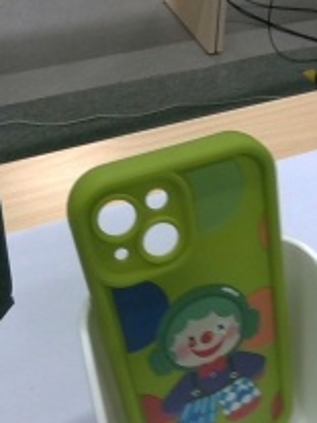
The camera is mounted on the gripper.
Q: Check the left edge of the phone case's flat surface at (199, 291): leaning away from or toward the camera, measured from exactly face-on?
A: Toward.
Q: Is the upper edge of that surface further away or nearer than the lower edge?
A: Nearer.
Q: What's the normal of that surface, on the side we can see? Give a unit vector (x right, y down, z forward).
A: [0.31, 0.38, -0.87]
